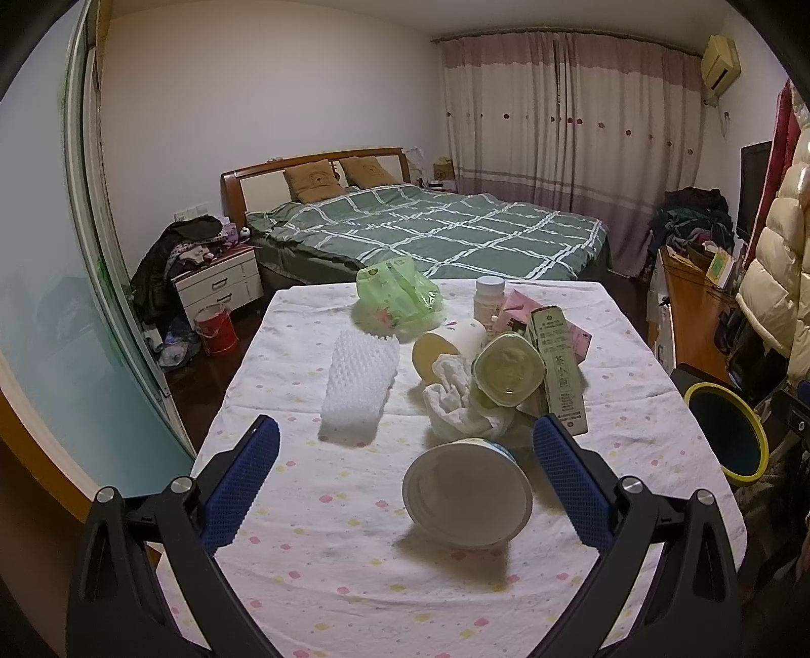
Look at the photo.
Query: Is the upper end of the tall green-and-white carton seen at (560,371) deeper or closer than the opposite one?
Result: Deeper
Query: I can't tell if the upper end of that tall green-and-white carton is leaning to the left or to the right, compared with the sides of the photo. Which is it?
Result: To the left
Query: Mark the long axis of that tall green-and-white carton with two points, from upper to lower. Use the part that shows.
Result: (541,307) and (574,436)
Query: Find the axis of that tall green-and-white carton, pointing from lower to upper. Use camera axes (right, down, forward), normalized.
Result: [-0.08, -0.88, 0.46]
